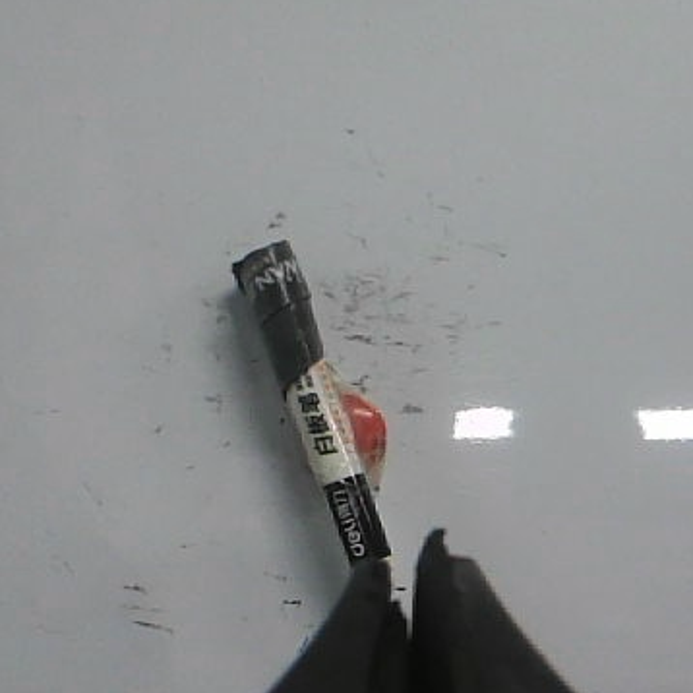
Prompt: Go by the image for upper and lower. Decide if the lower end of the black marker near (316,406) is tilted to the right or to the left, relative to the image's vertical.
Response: right

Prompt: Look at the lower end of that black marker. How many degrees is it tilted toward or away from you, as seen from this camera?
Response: 4 deg toward

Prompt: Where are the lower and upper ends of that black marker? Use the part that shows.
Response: (372,561) and (259,248)

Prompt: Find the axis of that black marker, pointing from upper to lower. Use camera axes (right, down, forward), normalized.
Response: [0.34, 0.93, -0.12]

